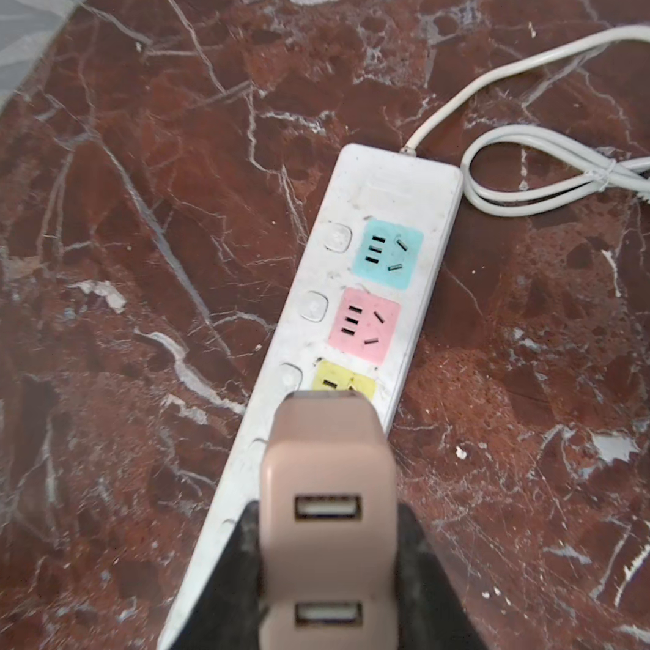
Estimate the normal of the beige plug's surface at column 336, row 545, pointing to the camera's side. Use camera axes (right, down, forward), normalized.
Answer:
x=-0.04, y=0.01, z=-1.00
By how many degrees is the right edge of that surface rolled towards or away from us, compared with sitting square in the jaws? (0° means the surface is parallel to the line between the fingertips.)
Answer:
Towards by 3°.
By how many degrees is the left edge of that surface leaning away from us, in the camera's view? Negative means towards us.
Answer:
1
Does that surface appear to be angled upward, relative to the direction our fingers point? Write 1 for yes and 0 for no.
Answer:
1
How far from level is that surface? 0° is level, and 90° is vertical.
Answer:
15°.
